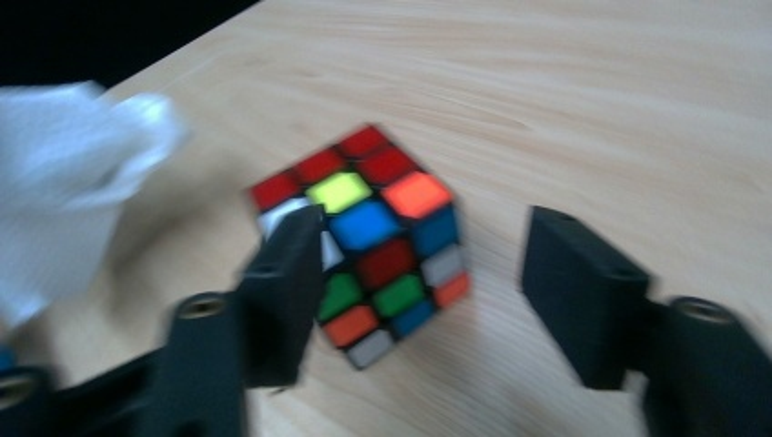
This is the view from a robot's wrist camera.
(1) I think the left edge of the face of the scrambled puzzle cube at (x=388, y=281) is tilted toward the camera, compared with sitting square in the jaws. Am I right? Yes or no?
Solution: yes
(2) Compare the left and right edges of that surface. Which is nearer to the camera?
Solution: the left edge
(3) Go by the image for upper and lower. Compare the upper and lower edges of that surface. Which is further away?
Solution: the lower edge
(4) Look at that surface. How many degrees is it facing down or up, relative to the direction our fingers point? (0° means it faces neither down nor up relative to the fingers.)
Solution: down by 21 degrees
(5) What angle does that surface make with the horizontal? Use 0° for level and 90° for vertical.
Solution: 88 degrees
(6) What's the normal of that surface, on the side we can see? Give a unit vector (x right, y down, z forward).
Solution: [0.46, 0.56, -0.69]
